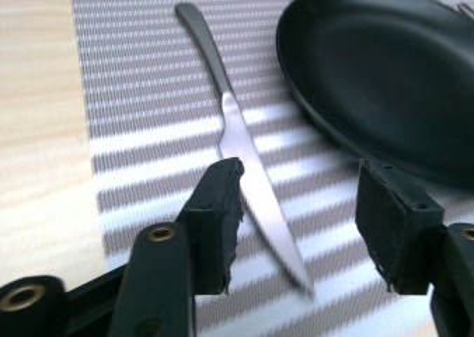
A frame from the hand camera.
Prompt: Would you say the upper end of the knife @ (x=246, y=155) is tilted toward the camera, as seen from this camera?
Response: nope

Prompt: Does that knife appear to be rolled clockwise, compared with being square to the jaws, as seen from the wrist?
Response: nope

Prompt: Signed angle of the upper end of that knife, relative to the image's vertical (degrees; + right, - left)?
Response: -20

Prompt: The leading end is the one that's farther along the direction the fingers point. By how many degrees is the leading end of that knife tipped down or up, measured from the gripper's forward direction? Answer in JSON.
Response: {"direction": "up", "degrees": 45}

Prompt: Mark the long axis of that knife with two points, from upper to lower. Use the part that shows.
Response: (x=189, y=0) and (x=299, y=299)

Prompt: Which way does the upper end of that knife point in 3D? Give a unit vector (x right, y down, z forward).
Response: [-0.29, -0.84, 0.47]

